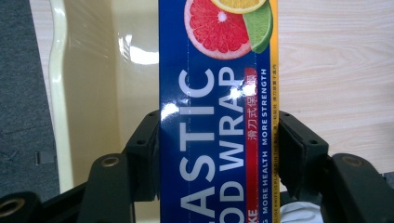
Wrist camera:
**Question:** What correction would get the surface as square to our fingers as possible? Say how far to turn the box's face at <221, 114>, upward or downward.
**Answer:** Turn it downward by 19°

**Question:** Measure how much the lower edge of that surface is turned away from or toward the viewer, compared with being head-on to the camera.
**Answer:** 0°

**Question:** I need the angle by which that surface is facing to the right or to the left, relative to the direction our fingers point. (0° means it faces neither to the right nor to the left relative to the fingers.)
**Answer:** To the right by 2°

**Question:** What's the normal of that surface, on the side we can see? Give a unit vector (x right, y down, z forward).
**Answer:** x=0.04, y=-0.02, z=-1.00

